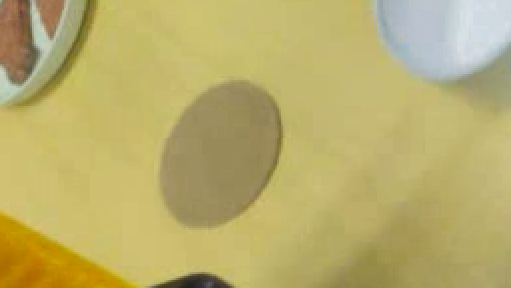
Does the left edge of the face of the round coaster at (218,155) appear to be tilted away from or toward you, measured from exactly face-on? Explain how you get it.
Normal (right, down, forward): x=-0.68, y=-0.15, z=-0.72
Result: away

